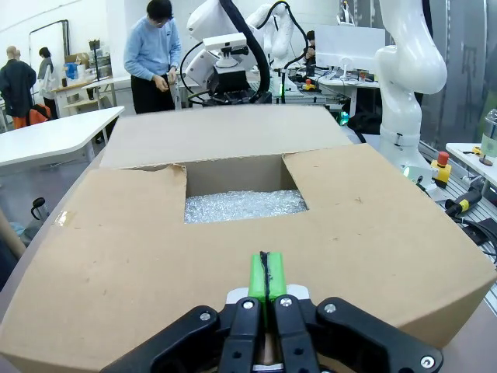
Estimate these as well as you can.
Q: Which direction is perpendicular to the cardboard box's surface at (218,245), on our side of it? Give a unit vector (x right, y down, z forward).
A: (-0.03, -0.87, -0.49)
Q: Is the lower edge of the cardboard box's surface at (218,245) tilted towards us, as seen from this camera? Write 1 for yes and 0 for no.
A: 1
